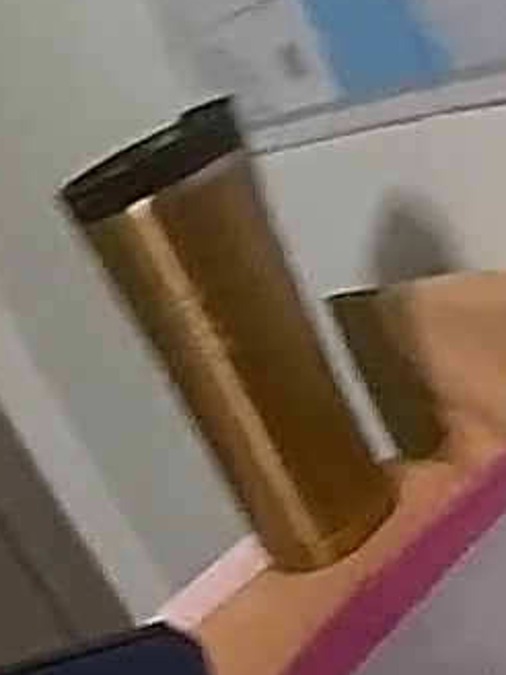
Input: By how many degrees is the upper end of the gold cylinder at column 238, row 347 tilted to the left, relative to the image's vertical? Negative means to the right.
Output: 25
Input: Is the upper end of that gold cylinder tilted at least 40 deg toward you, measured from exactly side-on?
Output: no
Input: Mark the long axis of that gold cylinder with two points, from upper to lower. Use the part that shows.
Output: column 141, row 134 and column 343, row 557
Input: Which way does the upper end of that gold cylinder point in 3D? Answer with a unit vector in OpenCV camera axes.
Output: [-0.42, -0.86, -0.29]
